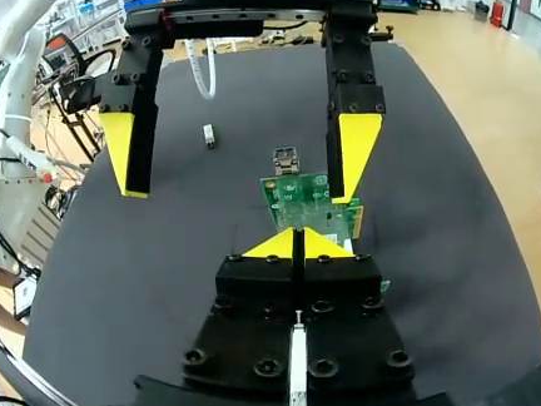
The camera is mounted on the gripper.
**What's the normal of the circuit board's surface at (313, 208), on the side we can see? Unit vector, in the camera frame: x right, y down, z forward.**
(0.04, 0.76, -0.65)

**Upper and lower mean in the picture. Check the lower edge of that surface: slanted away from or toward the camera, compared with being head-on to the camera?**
Away

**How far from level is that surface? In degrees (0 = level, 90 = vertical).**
84 degrees

